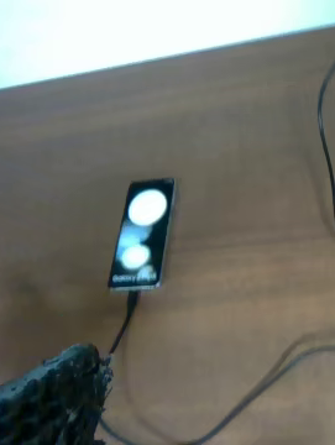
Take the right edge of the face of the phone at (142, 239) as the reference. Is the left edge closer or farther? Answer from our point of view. farther
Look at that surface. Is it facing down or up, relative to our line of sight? up
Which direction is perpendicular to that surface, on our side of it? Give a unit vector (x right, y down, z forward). [-0.41, -0.46, -0.79]
